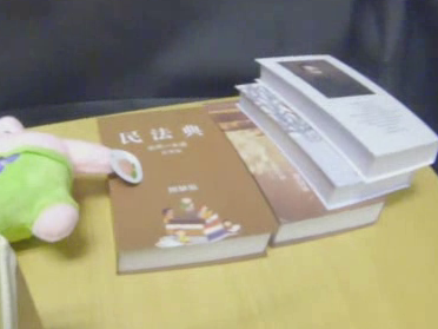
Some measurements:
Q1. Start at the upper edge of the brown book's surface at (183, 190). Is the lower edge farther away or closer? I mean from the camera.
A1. closer

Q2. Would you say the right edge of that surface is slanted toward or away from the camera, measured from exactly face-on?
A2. away

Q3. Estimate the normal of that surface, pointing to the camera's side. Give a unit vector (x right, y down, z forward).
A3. x=0.14, y=-0.79, z=-0.60

